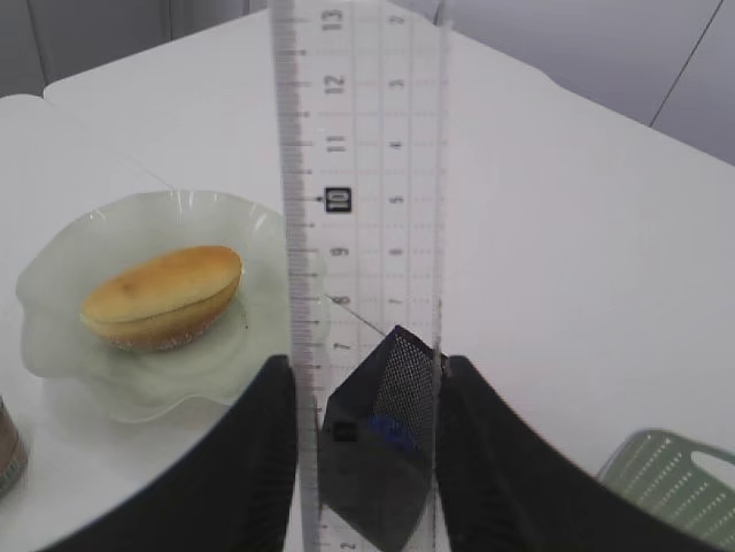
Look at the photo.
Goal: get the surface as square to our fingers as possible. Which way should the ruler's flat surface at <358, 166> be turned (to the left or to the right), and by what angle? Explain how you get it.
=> Normal (right, down, forward): (-0.05, 0.24, -0.97)
Fingers: (-0.02, -0.45, 0.89)
Result: turn it to the right by 4°
